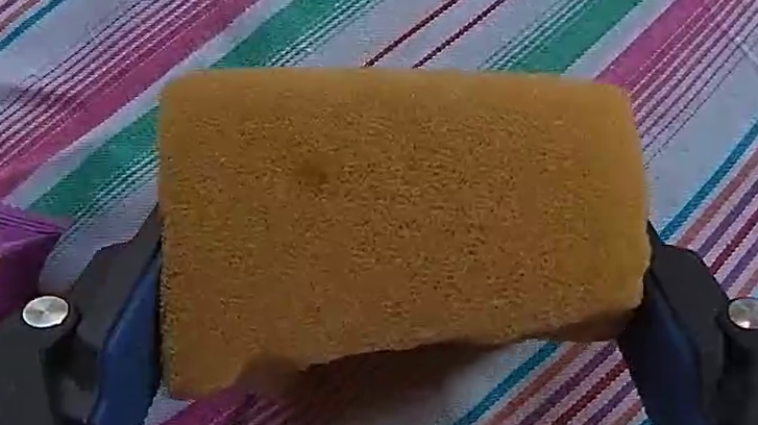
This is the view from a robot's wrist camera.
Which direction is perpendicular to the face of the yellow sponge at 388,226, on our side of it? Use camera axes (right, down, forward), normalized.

x=-0.05, y=-0.18, z=-0.98

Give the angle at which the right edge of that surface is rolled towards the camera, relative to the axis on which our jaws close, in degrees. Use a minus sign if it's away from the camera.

2

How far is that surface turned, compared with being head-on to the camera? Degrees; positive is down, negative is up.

-9

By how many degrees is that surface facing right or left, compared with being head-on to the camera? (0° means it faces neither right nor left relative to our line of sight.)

left by 2°

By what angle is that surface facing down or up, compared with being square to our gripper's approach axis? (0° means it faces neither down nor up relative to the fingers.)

up by 43°

